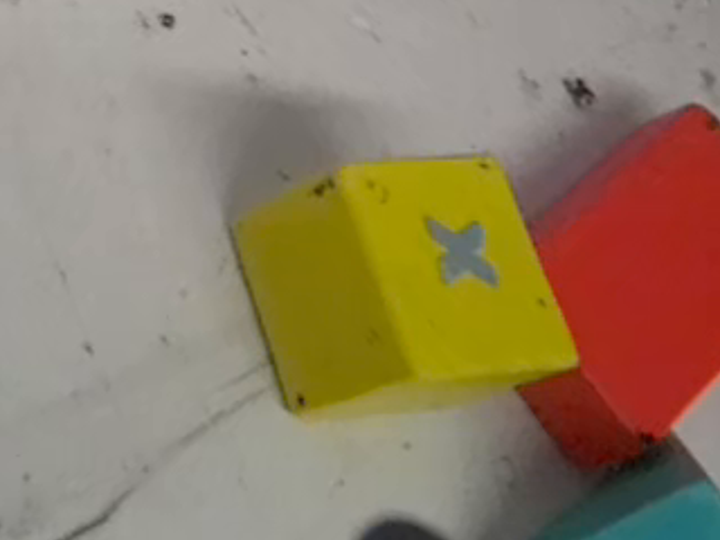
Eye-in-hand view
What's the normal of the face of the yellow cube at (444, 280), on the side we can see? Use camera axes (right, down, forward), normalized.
(0.59, -0.27, -0.76)
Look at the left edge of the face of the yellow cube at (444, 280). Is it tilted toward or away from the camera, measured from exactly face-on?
toward
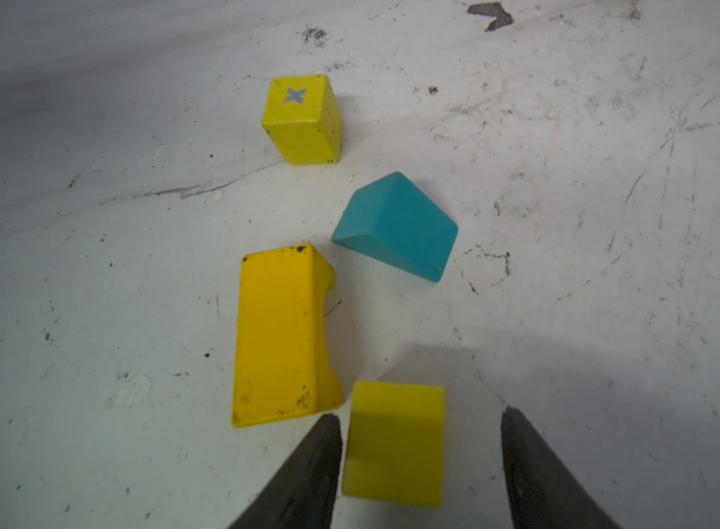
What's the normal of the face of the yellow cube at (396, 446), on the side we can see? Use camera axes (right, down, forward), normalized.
(-0.28, -0.30, -0.91)
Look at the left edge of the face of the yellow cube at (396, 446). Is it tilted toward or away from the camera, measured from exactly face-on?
away
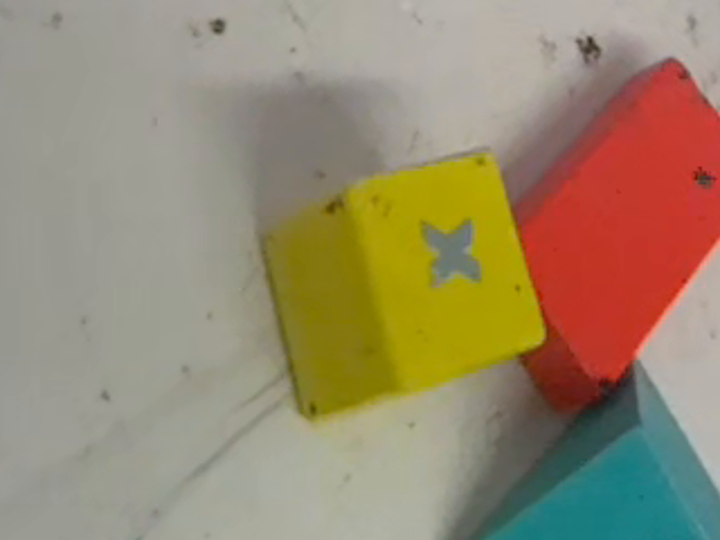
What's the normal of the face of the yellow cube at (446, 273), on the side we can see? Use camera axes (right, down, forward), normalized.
(0.49, -0.20, -0.85)
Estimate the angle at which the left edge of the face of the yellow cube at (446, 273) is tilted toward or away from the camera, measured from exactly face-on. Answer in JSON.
{"direction": "toward", "degrees": 33}
